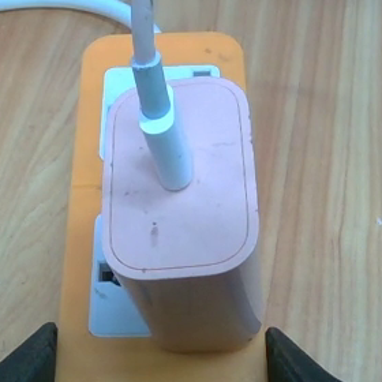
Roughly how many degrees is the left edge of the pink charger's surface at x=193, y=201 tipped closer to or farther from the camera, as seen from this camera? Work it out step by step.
Normal (right, down, forward): (-0.10, -0.48, -0.87)
Result: farther by 6°
